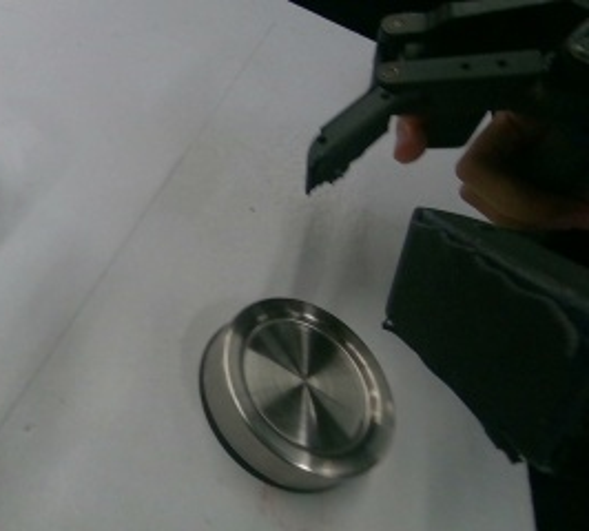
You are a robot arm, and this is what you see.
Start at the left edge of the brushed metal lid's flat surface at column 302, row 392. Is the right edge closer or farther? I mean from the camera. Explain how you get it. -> Normal (right, down, forward): [0.51, -0.56, -0.65]
Result: farther
